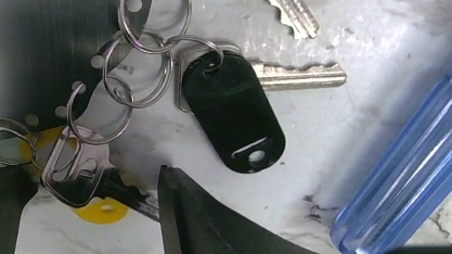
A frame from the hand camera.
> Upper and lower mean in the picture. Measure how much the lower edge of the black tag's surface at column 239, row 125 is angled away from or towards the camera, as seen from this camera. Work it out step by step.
Normal (right, down, forward): x=0.22, y=0.52, z=-0.83
Result: 32 degrees away from the camera
